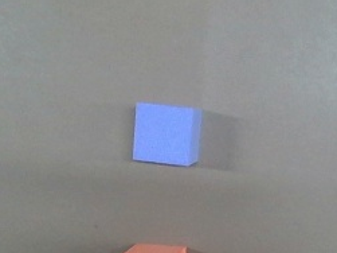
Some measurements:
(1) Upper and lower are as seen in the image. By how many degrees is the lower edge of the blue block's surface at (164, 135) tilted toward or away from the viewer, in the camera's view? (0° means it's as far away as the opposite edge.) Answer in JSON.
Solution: {"direction": "away", "degrees": 3}
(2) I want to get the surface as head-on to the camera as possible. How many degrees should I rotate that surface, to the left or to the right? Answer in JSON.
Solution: {"turn": "right", "degrees": 14}
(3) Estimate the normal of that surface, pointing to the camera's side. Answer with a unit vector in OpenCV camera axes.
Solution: x=-0.24, y=0.03, z=-0.97
